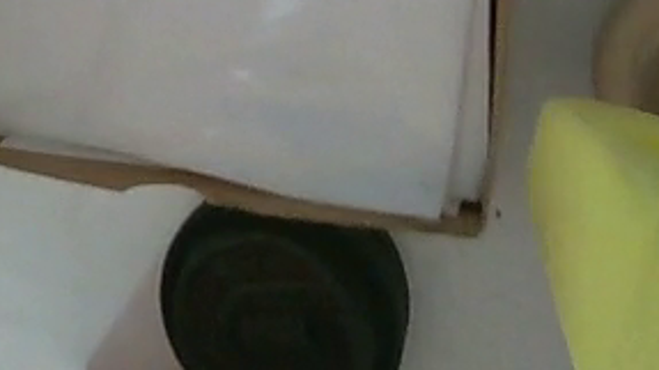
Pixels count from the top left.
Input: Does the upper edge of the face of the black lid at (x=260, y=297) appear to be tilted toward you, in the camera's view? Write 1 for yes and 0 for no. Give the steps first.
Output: Normal (right, down, forward): (-0.25, 0.29, -0.92)
Result: 1
